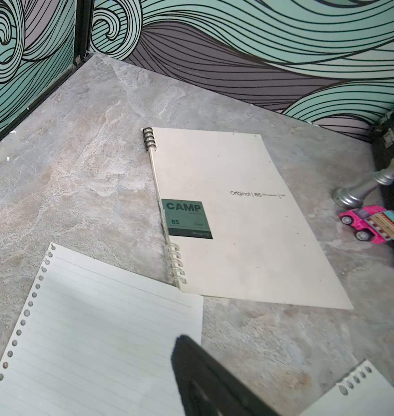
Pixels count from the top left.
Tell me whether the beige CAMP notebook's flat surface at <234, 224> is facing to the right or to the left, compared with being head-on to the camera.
to the right
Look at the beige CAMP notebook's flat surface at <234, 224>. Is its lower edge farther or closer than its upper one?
closer
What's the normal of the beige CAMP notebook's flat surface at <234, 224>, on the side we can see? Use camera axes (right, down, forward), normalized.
x=0.44, y=-0.55, z=-0.71
